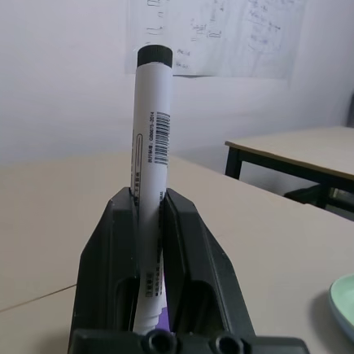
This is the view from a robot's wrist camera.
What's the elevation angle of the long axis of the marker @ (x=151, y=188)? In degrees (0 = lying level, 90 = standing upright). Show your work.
Ends: upper (x=153, y=45); lower (x=148, y=333)
Axis, lower to upper (right, down, forward): (0.01, -1.00, 0.02)
Up: (0.14, -0.93, -0.34)
Result: 68 deg
